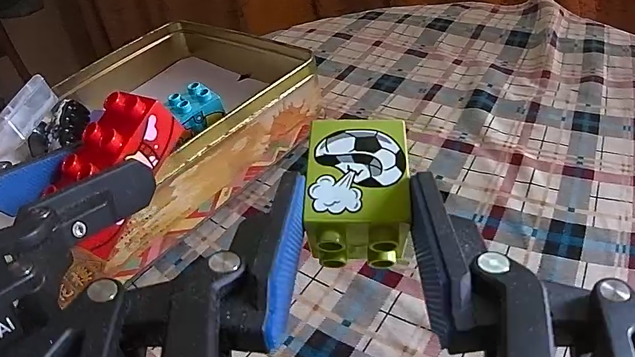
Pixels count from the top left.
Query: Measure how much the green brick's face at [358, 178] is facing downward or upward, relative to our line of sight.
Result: Up by 29 deg
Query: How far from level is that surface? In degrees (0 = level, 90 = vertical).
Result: 18 deg
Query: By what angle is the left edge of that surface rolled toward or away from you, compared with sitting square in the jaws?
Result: Away by 2 deg
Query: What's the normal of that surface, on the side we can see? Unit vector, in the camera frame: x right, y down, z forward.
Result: x=-0.10, y=-0.49, z=-0.87
